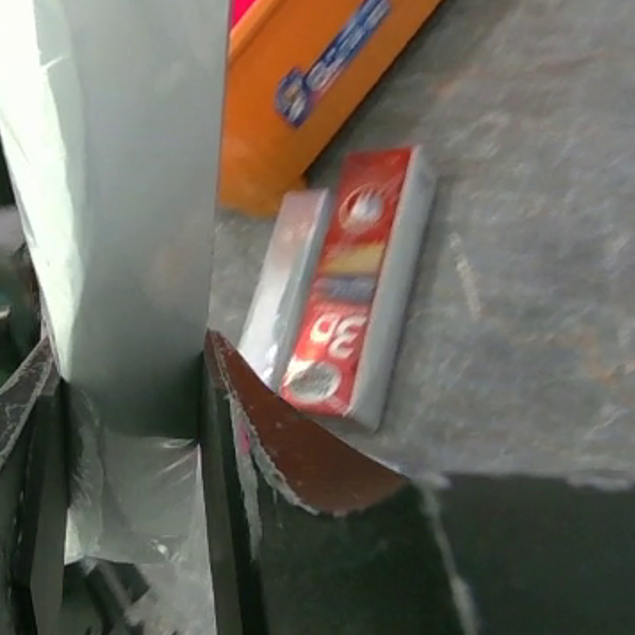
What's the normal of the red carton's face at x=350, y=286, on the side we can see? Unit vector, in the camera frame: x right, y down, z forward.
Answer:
(-0.48, -0.38, -0.79)
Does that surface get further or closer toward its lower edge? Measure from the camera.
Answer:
closer
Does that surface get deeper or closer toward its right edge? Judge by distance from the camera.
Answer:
closer
